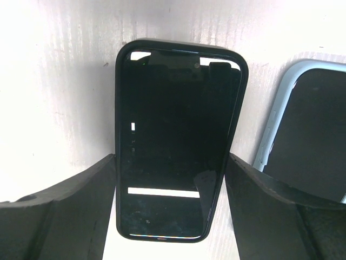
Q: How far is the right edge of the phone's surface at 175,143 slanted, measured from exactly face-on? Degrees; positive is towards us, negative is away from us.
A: -2
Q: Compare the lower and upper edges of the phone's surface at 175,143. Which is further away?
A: Lower
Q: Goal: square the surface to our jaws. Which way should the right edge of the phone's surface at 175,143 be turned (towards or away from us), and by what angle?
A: Turn it towards us by 2 degrees
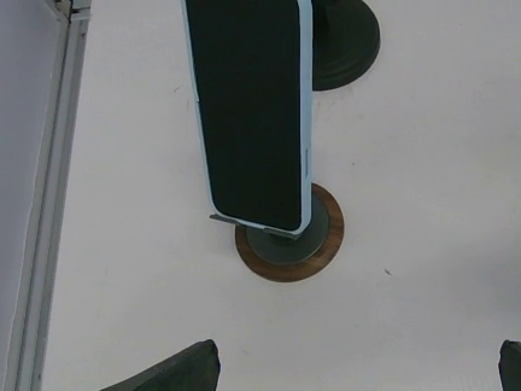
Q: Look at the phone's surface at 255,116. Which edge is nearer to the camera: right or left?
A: Right
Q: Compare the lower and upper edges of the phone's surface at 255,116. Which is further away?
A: Lower
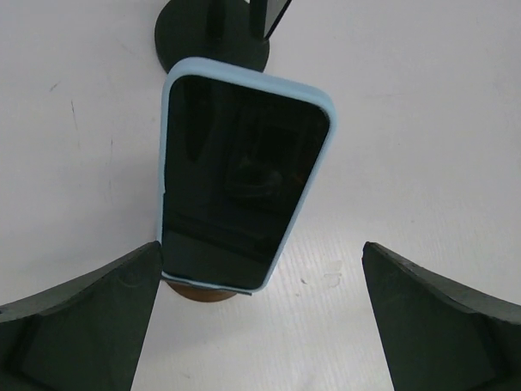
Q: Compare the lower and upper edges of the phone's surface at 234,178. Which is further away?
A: Lower
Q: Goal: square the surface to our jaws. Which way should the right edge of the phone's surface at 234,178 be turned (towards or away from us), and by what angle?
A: Turn it away from us by 4 degrees
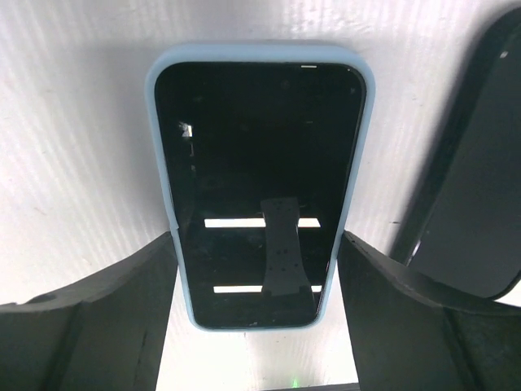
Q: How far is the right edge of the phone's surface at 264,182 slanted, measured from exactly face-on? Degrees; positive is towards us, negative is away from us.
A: -4
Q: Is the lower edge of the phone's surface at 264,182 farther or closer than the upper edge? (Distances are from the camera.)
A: Farther
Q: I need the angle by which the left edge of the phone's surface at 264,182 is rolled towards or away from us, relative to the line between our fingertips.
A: Towards by 4 degrees
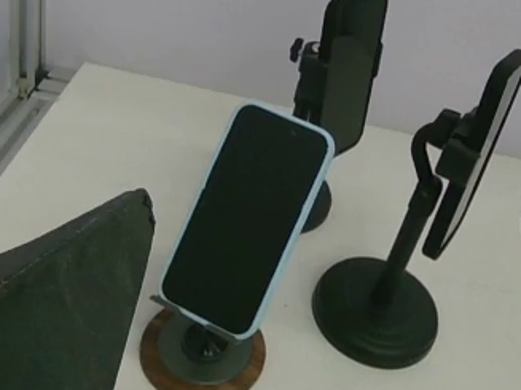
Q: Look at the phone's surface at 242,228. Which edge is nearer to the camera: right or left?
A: Right
